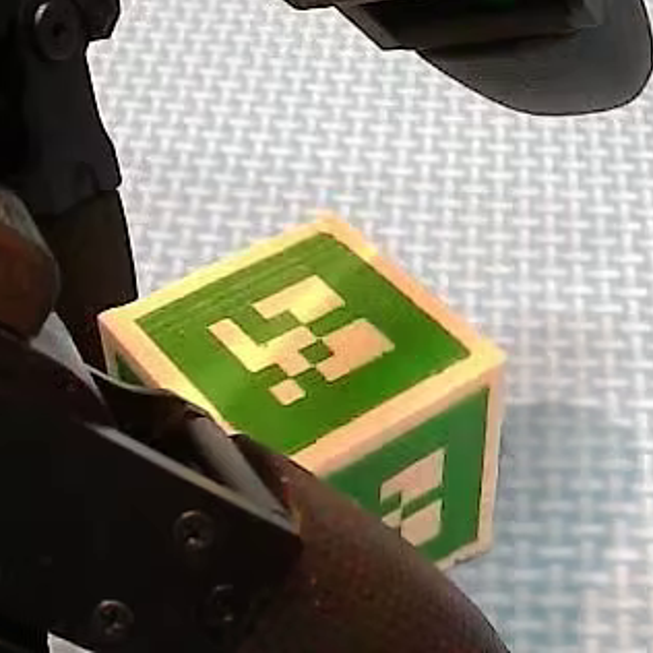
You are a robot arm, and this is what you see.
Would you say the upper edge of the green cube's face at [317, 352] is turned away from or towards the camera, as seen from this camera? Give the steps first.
Normal (right, down, forward): x=0.01, y=-0.78, z=-0.63
Result: Away from the camera
